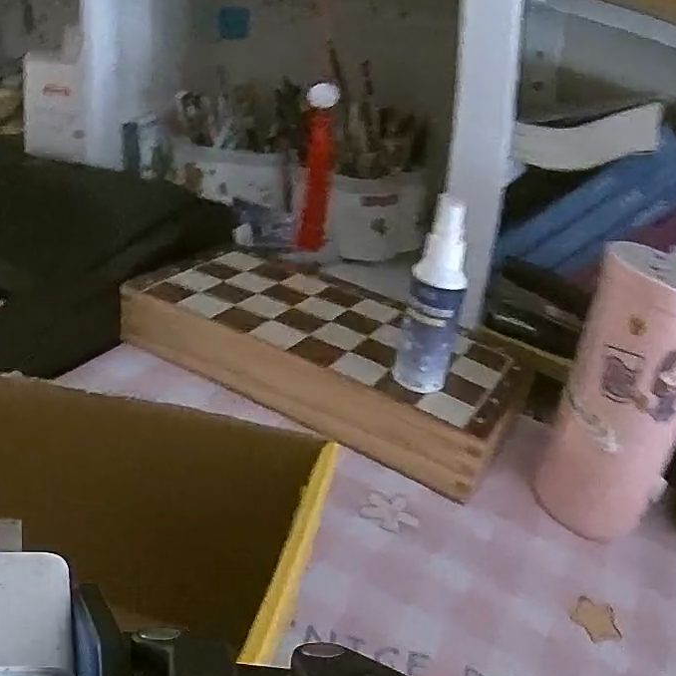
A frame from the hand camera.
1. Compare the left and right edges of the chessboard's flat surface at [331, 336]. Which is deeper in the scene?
Right
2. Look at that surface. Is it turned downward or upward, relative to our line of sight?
Up
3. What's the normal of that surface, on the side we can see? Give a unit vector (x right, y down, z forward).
[0.17, -0.88, -0.44]
